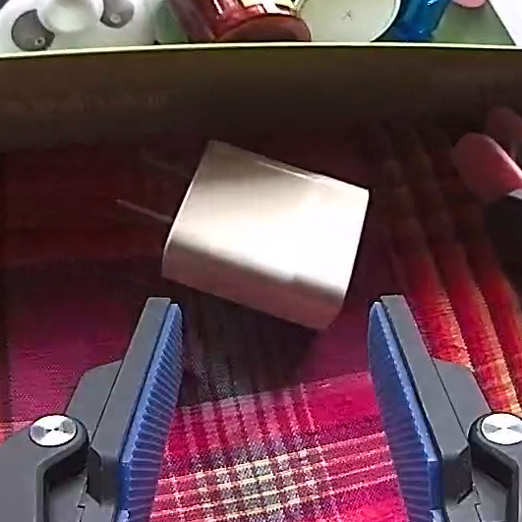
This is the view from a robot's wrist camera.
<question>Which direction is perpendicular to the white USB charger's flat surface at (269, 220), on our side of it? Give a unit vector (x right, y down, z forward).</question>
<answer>x=0.14, y=-0.43, z=-0.89</answer>
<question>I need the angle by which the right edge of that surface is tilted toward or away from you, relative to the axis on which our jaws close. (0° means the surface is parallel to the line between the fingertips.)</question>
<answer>away by 8 degrees</answer>
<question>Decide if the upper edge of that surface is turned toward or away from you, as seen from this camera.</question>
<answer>away</answer>
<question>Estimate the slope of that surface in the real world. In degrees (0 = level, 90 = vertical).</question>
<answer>2 degrees</answer>
